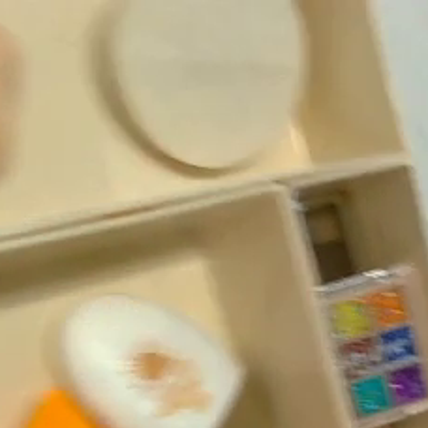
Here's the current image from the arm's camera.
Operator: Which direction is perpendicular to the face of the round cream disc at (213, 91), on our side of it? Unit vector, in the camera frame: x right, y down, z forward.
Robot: (0.48, 0.19, -0.85)
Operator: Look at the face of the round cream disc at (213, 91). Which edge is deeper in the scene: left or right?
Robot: Right.
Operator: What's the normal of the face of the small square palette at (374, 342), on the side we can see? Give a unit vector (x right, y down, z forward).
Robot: (0.14, -0.17, -0.98)
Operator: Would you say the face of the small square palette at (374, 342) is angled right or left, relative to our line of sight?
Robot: Right.
